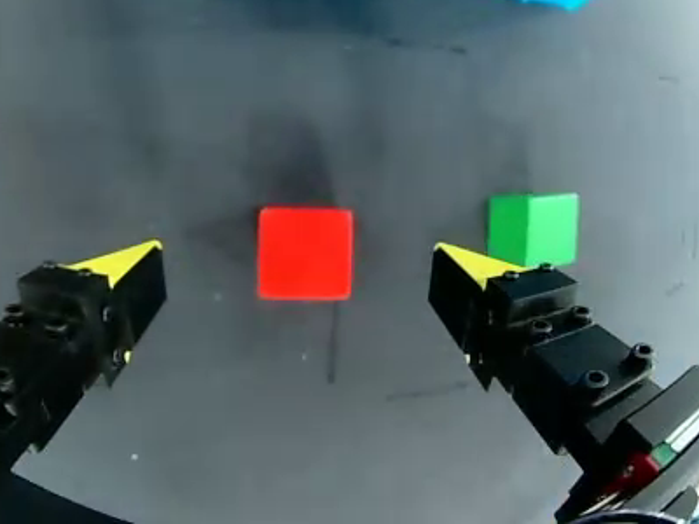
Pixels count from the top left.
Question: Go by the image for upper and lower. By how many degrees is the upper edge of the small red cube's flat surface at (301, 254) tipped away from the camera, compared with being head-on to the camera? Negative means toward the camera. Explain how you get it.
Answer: Normal (right, down, forward): x=0.18, y=0.21, z=-0.96
Result: -11

